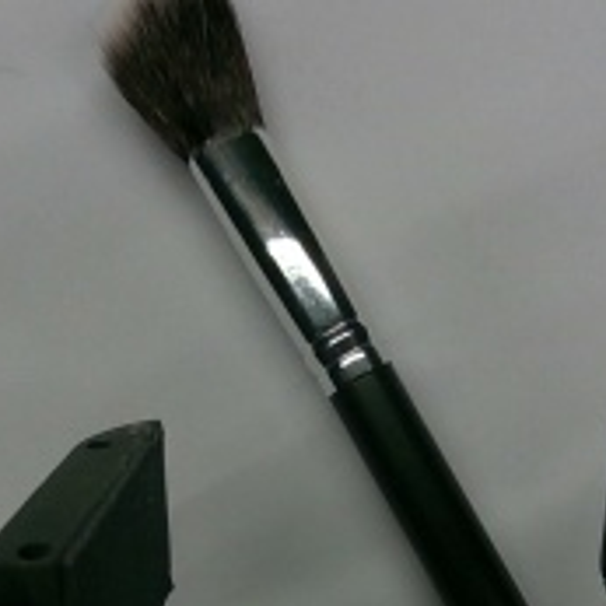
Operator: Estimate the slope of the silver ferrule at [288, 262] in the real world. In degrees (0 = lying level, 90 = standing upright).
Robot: 1 degree.
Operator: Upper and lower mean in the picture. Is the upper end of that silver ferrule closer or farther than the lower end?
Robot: Farther.
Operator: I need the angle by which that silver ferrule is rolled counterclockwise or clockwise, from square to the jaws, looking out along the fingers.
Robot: Counterclockwise by 32 degrees.
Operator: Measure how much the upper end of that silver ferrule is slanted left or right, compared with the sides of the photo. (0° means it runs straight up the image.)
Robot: Left by 30 degrees.
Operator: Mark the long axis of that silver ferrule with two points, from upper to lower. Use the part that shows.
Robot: [216, 139] and [355, 377]
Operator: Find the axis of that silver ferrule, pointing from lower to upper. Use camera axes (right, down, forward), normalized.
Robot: x=-0.50, y=-0.84, z=0.20
